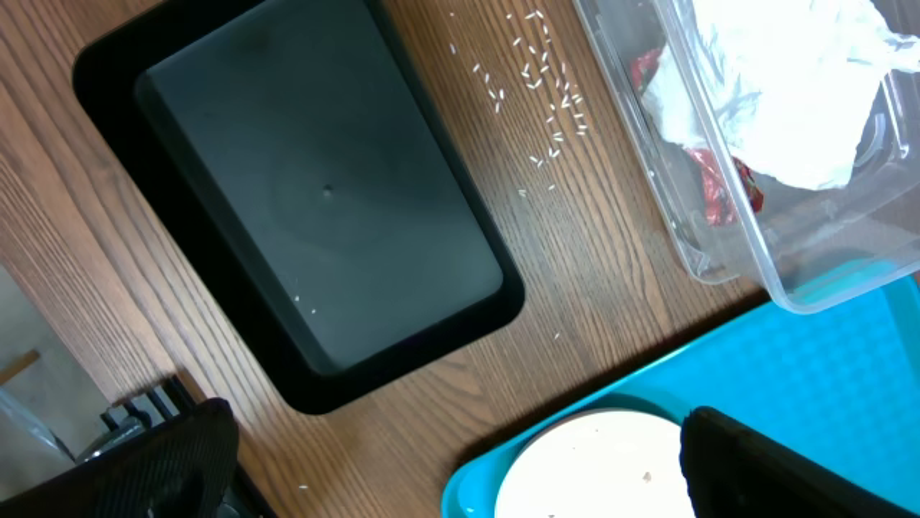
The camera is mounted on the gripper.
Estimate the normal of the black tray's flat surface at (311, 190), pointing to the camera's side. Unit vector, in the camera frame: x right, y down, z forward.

x=0.04, y=0.23, z=-0.97

